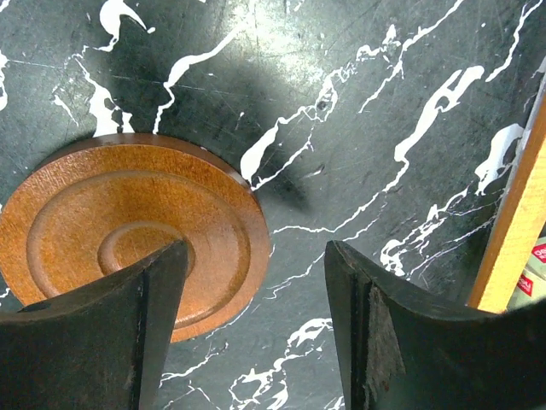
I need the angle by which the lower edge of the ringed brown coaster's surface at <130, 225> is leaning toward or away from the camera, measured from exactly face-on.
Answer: away from the camera by 34°
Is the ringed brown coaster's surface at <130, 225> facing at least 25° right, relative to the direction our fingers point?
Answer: no
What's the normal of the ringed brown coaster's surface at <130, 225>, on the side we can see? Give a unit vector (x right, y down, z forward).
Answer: x=0.24, y=0.50, z=-0.83
